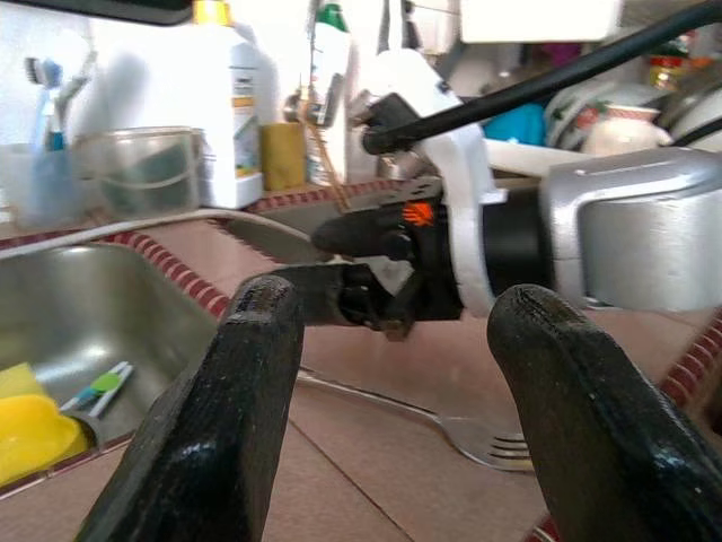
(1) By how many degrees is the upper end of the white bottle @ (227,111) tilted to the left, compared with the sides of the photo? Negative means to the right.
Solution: 7
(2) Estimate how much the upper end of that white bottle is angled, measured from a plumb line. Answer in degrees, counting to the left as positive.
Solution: 3
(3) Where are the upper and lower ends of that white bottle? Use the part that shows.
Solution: (214,0) and (238,208)
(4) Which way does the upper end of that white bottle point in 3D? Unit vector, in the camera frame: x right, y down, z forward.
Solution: [-0.02, -0.93, -0.37]
